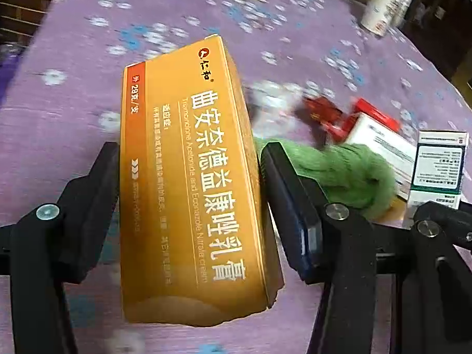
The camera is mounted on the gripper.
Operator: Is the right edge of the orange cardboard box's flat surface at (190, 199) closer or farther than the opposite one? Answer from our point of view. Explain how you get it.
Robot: Normal (right, down, forward): x=-0.19, y=-0.28, z=-0.94
Result: Closer.
